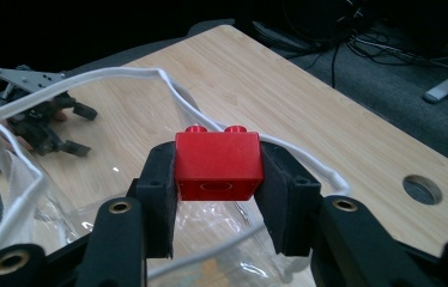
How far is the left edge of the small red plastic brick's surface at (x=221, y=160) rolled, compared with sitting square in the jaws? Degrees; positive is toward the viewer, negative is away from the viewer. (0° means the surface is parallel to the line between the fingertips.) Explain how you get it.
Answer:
Normal (right, down, forward): [0.08, -0.48, -0.87]
Line between the fingertips: [0.99, 0.01, 0.12]
Result: -2
